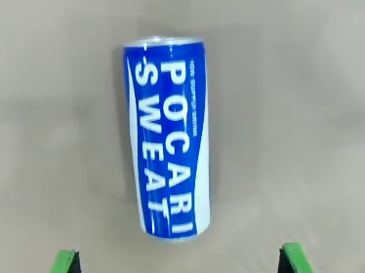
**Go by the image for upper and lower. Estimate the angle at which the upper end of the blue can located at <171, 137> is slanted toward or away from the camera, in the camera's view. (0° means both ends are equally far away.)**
22 deg toward

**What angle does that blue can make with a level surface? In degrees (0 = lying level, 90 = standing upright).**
1 deg

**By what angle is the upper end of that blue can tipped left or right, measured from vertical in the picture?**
2 deg left

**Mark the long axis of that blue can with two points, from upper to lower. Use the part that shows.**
<167, 36> and <175, 238>

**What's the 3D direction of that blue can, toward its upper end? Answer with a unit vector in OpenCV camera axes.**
(-0.03, -0.94, -0.34)

